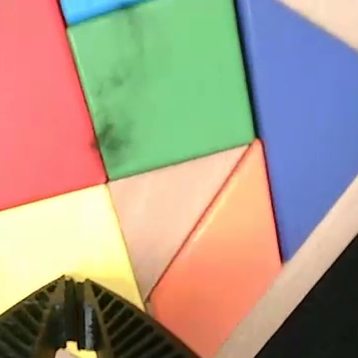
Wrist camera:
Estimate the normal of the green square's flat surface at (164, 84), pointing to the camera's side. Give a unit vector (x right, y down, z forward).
[0.11, 0.23, -0.97]
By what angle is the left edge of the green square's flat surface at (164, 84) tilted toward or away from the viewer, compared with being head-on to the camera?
Toward the viewer by 4°.
